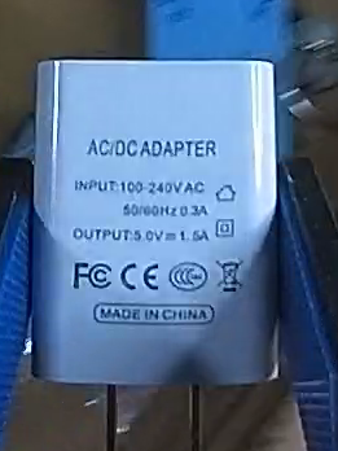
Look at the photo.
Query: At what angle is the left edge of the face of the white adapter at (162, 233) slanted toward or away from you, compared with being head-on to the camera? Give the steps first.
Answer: Normal (right, down, forward): x=0.02, y=0.07, z=-1.00
Result: 1° toward
